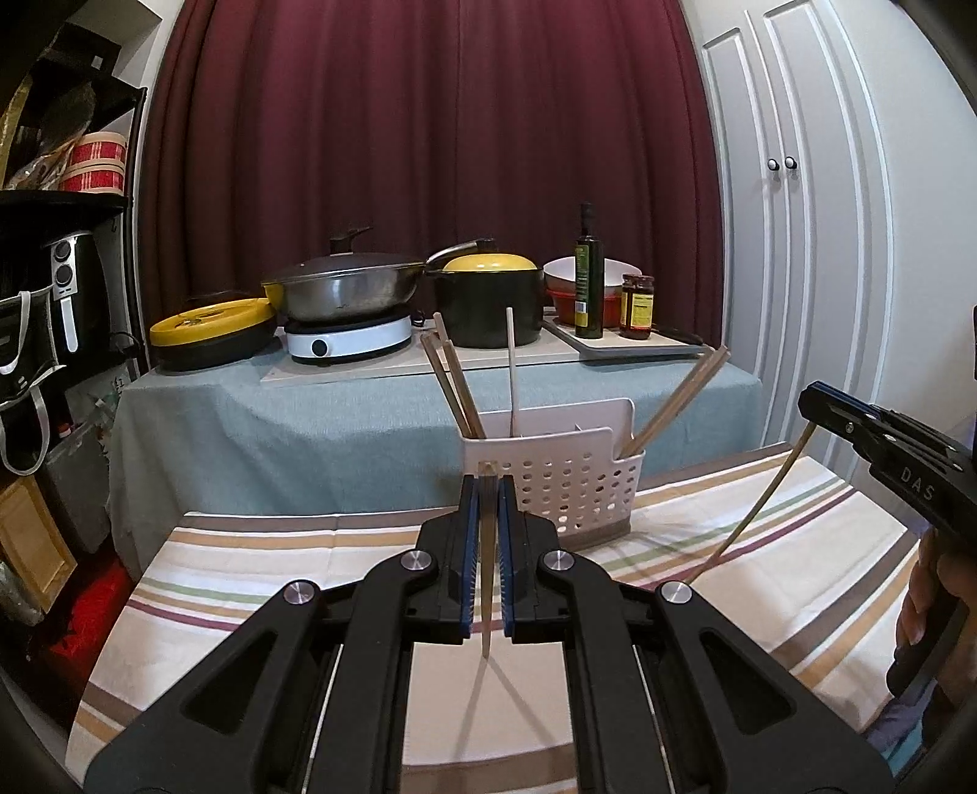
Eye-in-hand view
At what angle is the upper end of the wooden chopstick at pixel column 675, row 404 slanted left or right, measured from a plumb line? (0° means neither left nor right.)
right by 34°

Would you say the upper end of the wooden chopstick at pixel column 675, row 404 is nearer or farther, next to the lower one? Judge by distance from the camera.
nearer

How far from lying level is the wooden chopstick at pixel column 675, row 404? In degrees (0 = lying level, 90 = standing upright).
56°

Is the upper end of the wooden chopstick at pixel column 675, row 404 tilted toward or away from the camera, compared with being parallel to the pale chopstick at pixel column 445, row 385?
away from the camera

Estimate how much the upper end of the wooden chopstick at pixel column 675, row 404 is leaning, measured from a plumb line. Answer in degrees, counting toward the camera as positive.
-1

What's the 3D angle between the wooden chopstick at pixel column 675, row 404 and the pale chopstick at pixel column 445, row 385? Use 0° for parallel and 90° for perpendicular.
44°

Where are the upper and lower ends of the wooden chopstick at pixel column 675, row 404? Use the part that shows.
column 725, row 347 and column 622, row 460

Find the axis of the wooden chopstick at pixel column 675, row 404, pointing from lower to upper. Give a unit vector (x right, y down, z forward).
(0.46, -0.70, -0.54)

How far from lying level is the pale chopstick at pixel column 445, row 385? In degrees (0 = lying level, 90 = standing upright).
68°

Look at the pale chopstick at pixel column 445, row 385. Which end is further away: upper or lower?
the lower end

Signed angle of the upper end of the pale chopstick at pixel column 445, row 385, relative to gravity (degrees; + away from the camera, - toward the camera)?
-14

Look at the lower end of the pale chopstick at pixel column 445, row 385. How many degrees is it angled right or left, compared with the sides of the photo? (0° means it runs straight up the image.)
right by 23°

